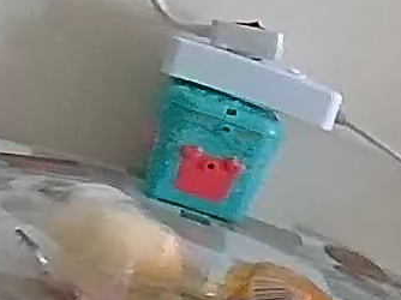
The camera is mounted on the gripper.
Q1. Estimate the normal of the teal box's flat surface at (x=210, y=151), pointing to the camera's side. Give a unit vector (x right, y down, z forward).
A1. [0.04, 0.29, -0.96]

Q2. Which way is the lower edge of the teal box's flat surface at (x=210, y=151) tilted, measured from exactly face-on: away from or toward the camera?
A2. away

